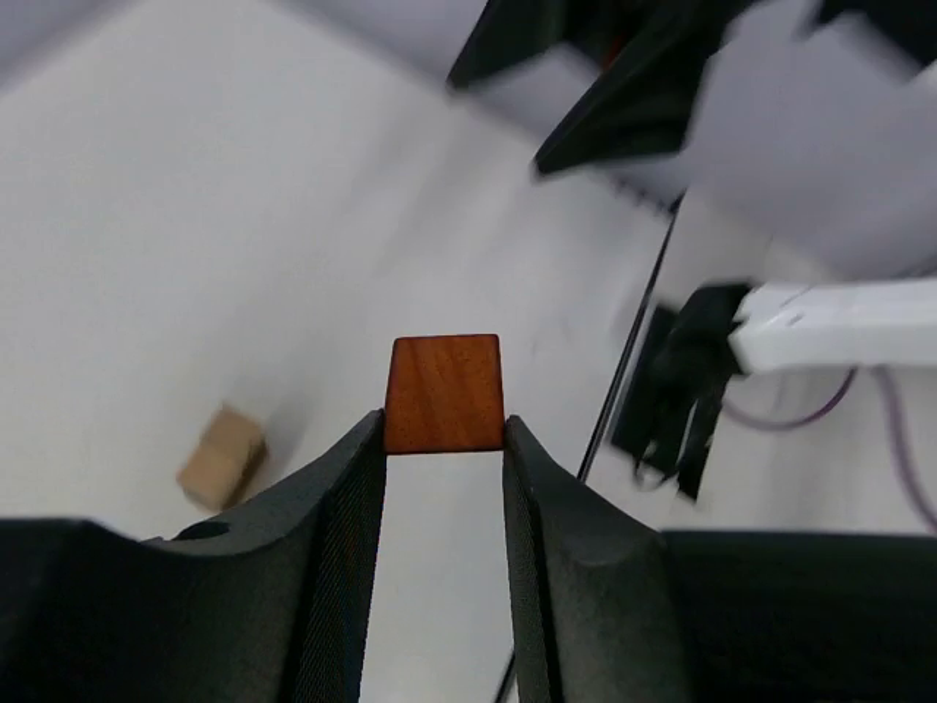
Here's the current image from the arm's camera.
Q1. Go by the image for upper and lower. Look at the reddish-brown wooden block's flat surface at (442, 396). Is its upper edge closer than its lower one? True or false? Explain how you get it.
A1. Normal (right, down, forward): [-0.03, -0.73, -0.68]
Result: false

